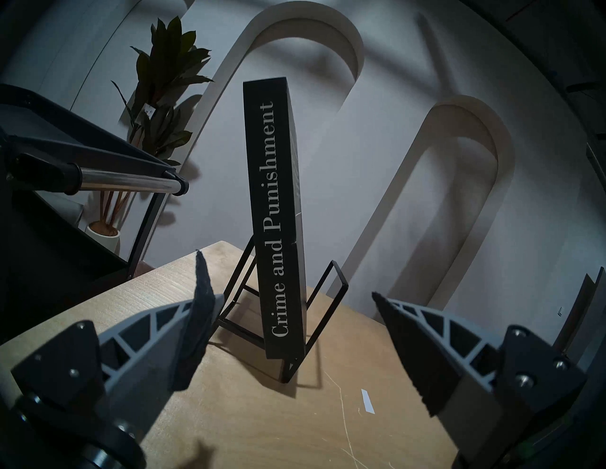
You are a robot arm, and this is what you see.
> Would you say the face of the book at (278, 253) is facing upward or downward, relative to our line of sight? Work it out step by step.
Normal (right, down, forward): x=-0.02, y=0.14, z=-0.99
Result: Down
